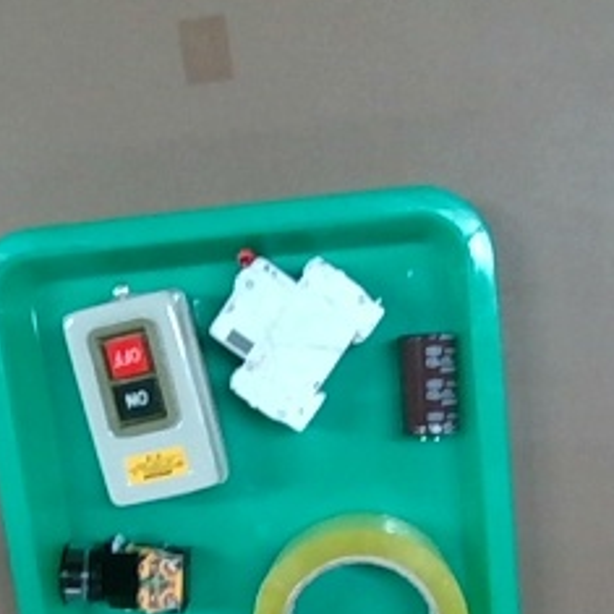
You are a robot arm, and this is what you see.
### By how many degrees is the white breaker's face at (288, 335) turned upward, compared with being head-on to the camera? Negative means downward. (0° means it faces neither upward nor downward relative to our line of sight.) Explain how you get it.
Normal (right, down, forward): [-0.05, -0.03, -1.00]
Result: 0

